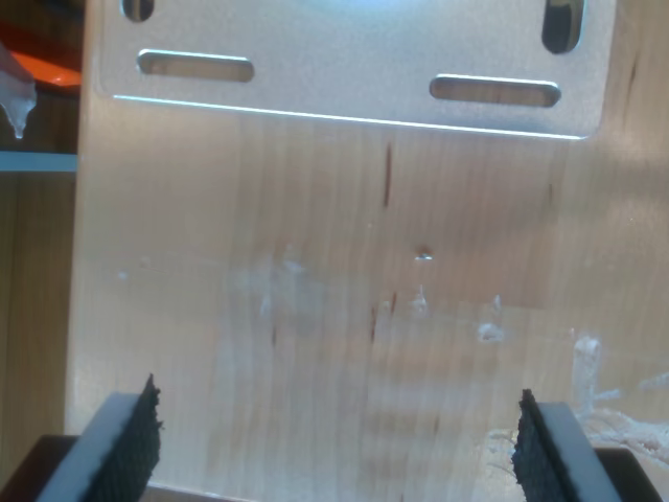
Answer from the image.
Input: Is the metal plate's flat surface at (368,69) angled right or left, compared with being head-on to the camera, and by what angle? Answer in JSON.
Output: {"direction": "left", "degrees": 5}
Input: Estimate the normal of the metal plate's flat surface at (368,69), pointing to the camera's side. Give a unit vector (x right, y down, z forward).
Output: x=-0.14, y=0.21, z=-0.97
